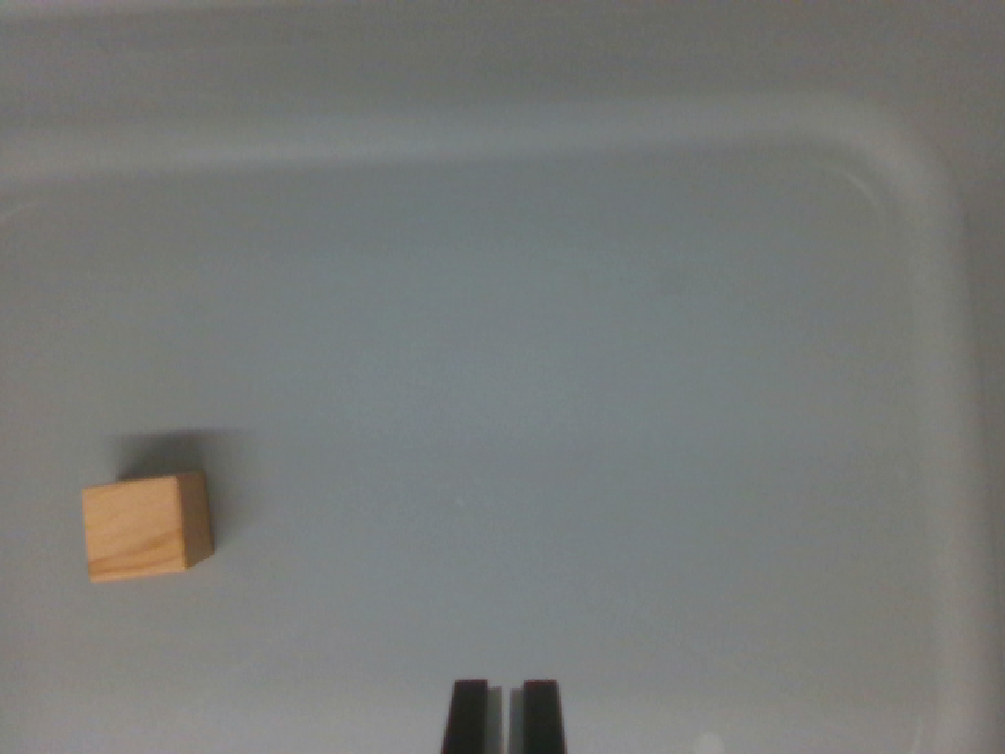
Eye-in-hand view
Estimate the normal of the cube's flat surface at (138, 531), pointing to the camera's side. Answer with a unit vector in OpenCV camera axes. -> (0.02, -0.03, -1.00)
